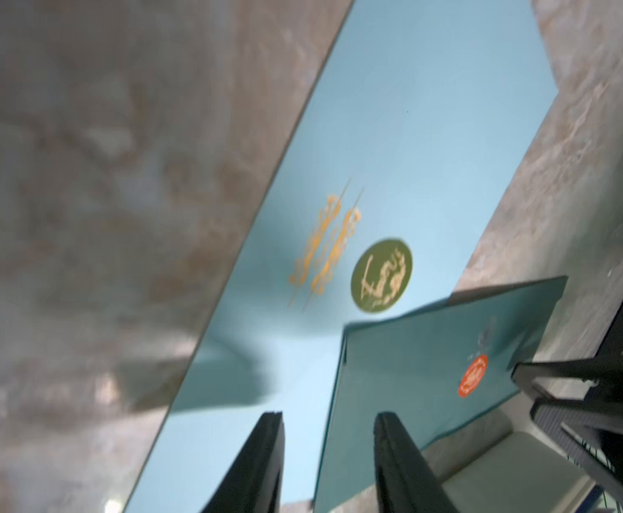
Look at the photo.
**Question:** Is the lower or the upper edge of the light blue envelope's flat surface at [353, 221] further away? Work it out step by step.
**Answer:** Normal (right, down, forward): (0.46, 0.35, -0.82)
Result: lower

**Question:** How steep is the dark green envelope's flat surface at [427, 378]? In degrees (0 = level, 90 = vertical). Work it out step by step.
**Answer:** Normal (right, down, forward): (0.46, 0.35, -0.82)
Up: (0.46, 0.35, -0.82)
Result: 0 degrees

